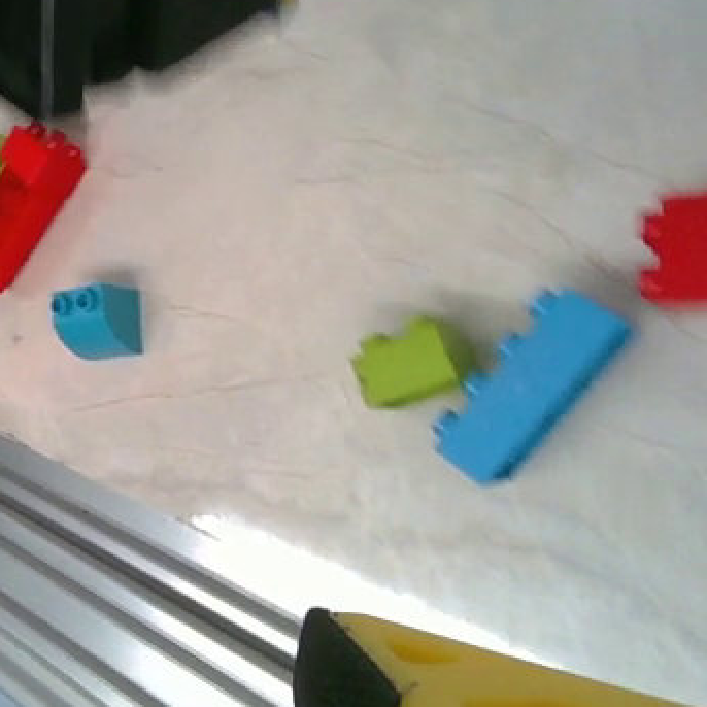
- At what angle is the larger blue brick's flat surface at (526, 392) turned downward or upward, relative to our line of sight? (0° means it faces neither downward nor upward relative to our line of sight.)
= 1° up
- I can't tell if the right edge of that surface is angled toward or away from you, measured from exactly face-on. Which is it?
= toward
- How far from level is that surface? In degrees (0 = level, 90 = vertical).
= 0°
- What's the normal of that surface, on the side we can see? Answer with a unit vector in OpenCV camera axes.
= (-0.38, -0.05, -0.92)
